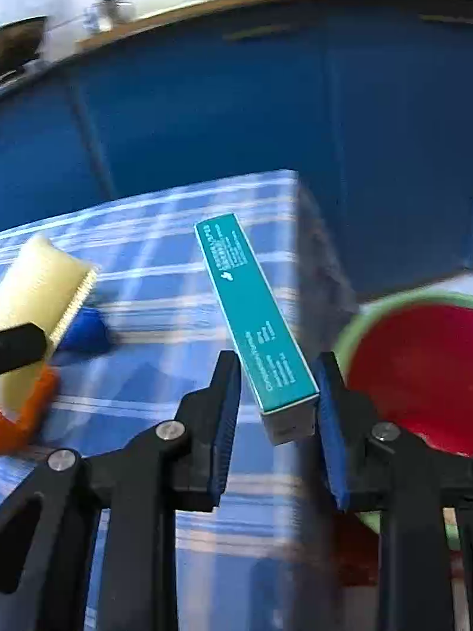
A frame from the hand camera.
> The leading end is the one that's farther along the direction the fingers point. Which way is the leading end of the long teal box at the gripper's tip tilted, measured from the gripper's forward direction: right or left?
left
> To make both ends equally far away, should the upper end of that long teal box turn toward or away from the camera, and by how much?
turn it toward the camera by 39°
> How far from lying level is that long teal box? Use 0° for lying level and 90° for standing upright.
8°
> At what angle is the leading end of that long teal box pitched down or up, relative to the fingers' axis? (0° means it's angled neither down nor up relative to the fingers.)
up by 30°
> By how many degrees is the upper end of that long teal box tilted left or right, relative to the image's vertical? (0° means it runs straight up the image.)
left by 22°
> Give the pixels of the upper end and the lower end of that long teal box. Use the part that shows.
(215,215) and (304,438)
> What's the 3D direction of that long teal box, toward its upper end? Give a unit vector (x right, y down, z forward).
[-0.27, -0.75, 0.61]
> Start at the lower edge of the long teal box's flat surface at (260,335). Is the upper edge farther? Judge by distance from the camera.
yes
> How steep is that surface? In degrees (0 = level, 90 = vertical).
8°
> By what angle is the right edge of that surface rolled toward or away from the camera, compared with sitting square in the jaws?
toward the camera by 4°
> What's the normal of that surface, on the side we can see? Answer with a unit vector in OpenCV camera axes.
[-0.14, -0.61, -0.78]
